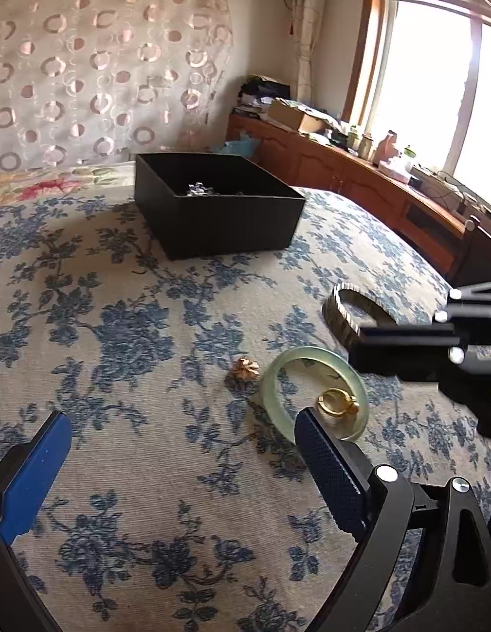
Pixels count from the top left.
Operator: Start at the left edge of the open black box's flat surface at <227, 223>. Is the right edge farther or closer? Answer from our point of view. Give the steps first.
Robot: Normal (right, down, forward): (0.47, 0.70, -0.54)
Result: farther
